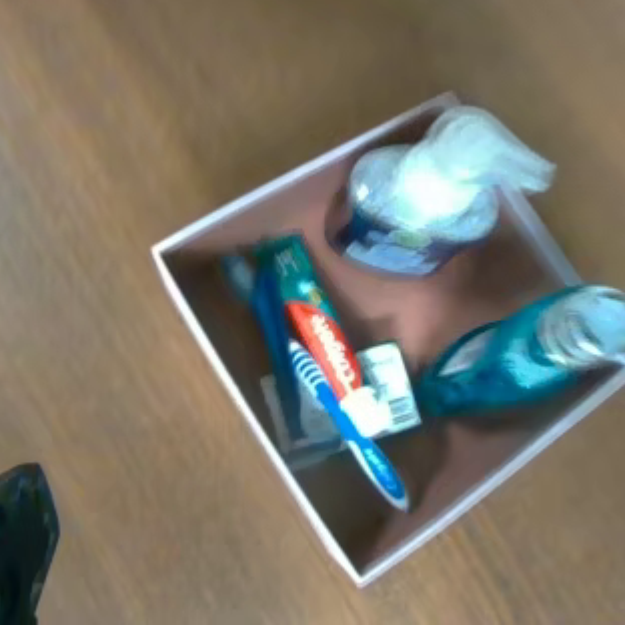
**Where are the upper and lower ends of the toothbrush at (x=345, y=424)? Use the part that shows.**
(x=287, y=343) and (x=407, y=509)

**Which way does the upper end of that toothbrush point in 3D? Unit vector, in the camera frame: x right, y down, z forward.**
[-0.57, -0.76, 0.30]

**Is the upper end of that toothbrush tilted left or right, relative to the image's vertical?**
left

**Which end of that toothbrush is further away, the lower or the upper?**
the upper end

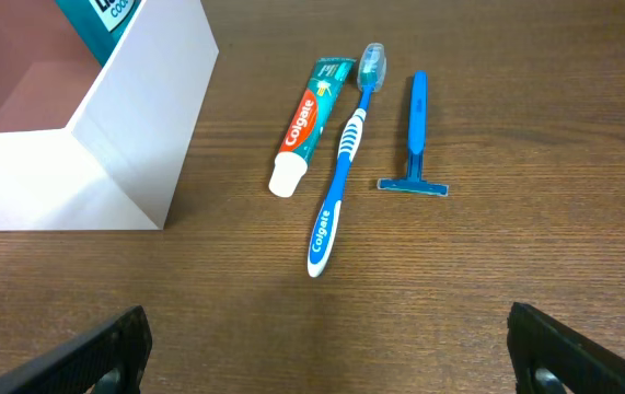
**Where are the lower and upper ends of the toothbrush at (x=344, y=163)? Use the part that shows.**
(x=310, y=276) and (x=380, y=43)

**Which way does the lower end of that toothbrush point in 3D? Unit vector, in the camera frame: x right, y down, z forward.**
[-0.28, 0.83, -0.48]

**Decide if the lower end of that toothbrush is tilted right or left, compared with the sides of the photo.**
left

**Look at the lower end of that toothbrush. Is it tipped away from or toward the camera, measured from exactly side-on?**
toward the camera

